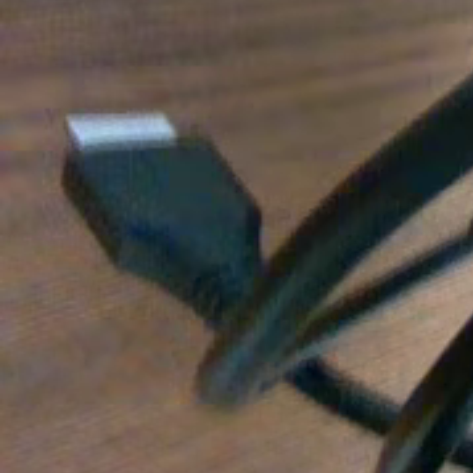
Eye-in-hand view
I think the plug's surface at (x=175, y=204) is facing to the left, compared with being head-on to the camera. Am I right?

nope

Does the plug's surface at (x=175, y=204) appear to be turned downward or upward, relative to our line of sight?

up

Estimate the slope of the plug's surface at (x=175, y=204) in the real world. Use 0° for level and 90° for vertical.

33 degrees

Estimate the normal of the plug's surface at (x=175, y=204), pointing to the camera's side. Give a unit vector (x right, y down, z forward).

(0.23, -0.65, -0.73)

